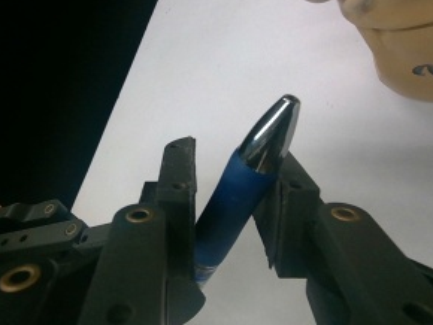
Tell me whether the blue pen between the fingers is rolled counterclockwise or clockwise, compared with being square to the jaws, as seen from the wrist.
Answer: clockwise
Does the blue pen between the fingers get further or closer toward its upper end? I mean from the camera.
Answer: closer
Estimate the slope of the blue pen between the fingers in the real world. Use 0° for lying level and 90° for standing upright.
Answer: 11 deg
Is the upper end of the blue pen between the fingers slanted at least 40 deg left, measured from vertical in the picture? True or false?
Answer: false
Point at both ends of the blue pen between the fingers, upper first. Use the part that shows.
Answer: (294,96) and (191,280)
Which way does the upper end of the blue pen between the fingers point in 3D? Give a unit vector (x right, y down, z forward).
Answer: (0.42, -0.83, -0.37)
